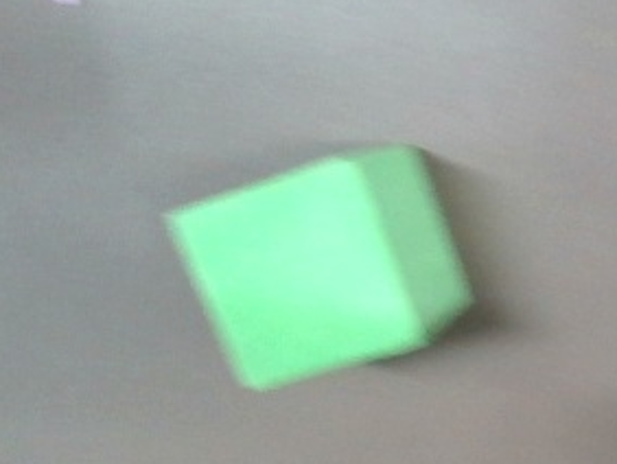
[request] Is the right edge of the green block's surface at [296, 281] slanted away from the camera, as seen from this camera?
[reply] No.
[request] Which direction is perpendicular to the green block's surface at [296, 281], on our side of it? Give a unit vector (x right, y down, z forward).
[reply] (-0.39, 0.14, -0.91)
